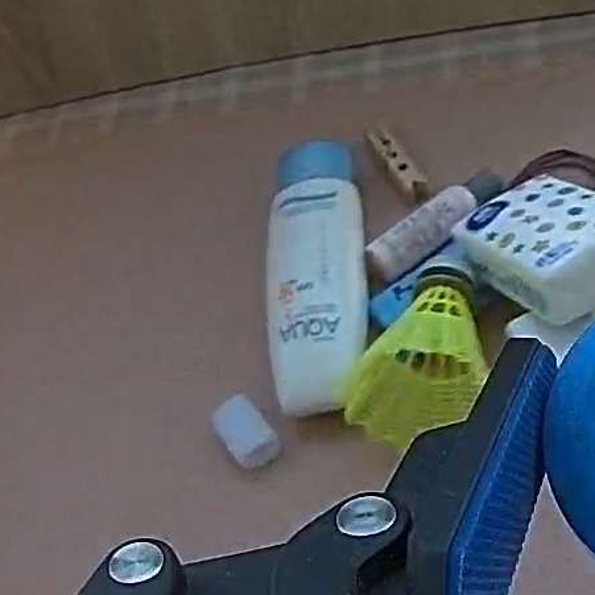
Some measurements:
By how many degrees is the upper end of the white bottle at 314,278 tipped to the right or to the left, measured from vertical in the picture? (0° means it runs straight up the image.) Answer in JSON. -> {"direction": "right", "degrees": 3}
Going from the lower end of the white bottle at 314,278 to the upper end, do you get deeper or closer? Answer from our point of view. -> Deeper
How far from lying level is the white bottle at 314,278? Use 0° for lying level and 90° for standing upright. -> 3 degrees
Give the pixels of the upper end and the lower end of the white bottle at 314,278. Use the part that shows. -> 326,139 and 310,417
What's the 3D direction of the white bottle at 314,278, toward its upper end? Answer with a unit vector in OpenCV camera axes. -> x=0.07, y=-0.83, z=0.56
